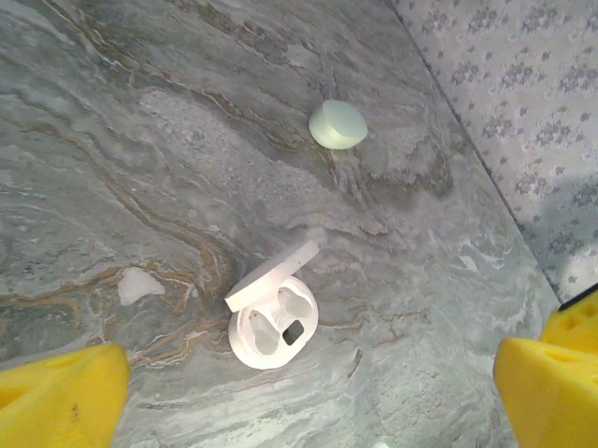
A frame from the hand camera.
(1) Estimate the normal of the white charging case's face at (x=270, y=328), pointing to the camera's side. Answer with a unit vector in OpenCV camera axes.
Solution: x=0.59, y=-0.41, z=-0.69
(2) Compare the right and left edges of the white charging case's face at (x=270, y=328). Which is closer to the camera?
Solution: Left
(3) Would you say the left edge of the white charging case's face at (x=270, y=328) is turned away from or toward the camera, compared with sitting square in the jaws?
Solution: Toward
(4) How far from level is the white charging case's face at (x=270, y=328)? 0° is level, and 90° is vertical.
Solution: 1°
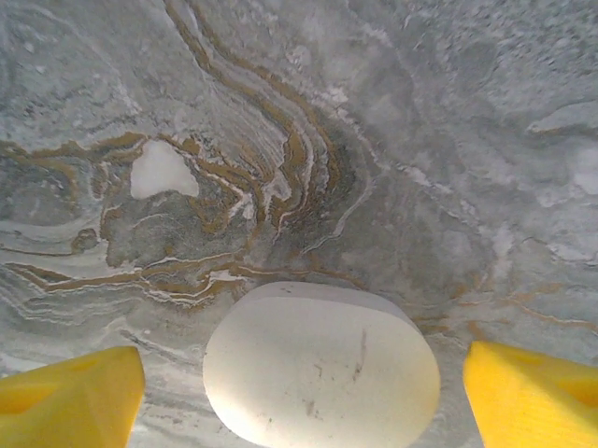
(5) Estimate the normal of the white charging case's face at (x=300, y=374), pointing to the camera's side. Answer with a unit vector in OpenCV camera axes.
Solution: x=-0.09, y=-0.04, z=-1.00
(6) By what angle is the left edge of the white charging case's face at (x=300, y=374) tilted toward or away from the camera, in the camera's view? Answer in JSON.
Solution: {"direction": "away", "degrees": 5}
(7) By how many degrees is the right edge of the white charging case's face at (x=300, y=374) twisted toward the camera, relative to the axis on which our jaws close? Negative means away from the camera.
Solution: 5
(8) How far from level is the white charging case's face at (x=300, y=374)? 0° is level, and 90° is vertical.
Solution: 9°
